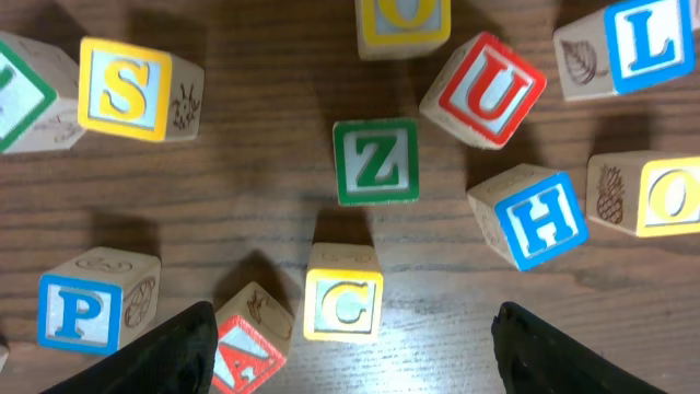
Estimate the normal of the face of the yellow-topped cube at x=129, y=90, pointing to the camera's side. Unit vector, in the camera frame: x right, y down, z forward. [0.05, 0.20, -0.98]
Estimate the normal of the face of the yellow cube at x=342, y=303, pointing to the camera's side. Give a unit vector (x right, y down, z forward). [0.05, 0.20, -0.98]
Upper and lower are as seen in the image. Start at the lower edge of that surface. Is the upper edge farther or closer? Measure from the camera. closer
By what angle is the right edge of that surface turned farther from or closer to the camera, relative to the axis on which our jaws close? farther from the camera by 3 degrees
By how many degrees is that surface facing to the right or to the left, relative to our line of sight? to the right by 2 degrees
